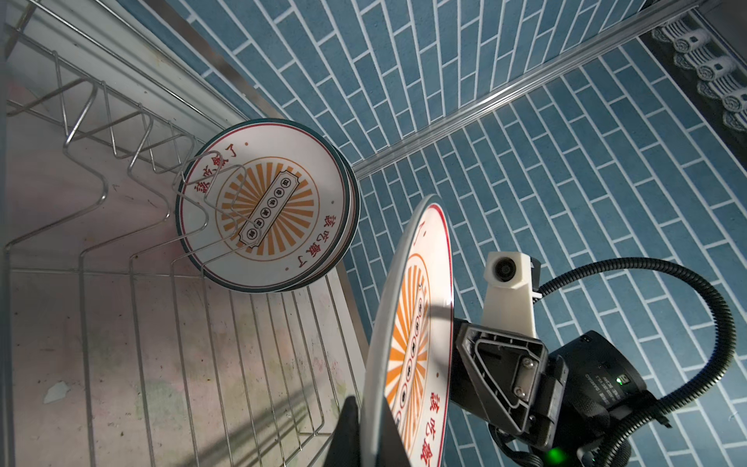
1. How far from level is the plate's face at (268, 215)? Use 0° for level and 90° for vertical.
68 deg
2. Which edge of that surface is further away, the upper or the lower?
upper
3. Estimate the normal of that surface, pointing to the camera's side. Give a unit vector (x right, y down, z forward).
x=0.06, y=-0.29, z=-0.95
